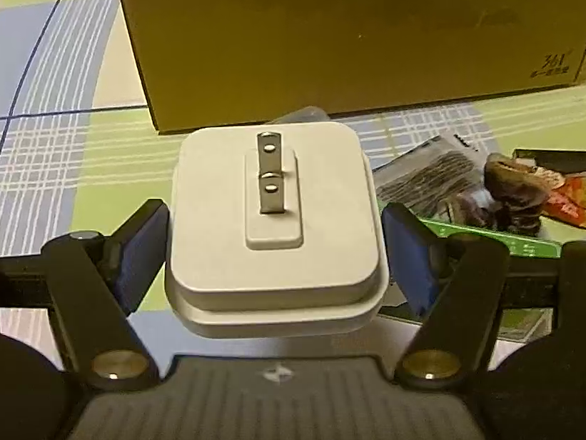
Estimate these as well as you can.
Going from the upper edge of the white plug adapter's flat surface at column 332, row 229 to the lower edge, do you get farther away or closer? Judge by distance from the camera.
closer
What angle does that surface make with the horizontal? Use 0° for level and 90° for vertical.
1 degree
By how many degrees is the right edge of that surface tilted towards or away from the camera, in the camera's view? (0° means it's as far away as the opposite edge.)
4 degrees away
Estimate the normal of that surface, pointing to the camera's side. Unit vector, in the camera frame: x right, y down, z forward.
x=0.00, y=-0.56, z=-0.83
